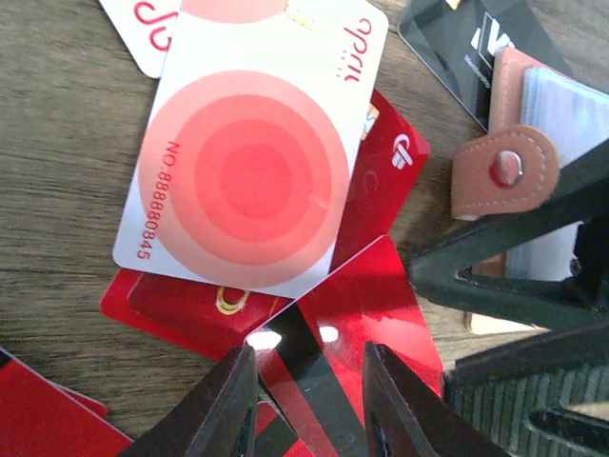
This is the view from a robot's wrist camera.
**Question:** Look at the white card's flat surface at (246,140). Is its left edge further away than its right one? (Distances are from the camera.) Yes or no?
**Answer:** No

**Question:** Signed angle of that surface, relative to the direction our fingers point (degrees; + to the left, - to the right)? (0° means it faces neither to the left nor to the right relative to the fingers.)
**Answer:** -30

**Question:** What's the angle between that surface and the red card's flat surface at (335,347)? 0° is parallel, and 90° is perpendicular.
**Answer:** 1°

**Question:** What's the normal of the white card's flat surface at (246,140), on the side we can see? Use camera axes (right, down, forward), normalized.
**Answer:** [0.46, 0.05, -0.89]

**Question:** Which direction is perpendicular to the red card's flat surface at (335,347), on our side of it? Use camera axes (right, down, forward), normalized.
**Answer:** [0.47, 0.04, -0.88]

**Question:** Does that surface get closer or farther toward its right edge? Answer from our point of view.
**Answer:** Farther

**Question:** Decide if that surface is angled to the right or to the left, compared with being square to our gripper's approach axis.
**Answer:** To the right

